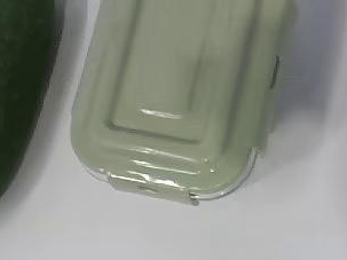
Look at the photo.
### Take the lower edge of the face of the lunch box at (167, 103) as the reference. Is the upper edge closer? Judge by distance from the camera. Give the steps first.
Normal (right, down, forward): [-0.32, -0.33, -0.89]
Result: No.

